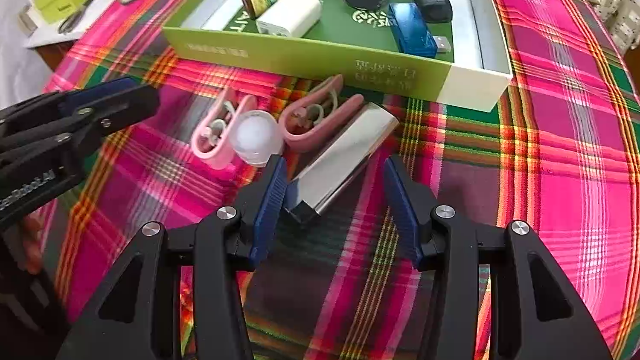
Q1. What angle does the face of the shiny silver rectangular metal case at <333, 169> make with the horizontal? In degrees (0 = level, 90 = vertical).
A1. 3°

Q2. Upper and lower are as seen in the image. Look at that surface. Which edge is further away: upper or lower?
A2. upper

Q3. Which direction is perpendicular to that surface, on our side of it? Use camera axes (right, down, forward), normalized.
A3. [-0.08, -0.27, -0.96]

